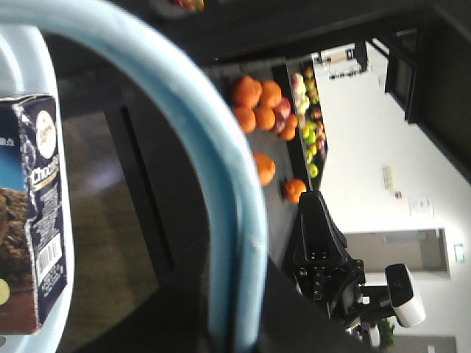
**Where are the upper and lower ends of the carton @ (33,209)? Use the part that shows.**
(33,94) and (34,332)

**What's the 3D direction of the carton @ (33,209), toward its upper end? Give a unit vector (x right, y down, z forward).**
x=0.07, y=-0.98, z=-0.18

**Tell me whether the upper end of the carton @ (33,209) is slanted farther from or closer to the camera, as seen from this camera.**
closer

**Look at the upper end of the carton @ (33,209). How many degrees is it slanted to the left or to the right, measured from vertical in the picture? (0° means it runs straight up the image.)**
0 degrees

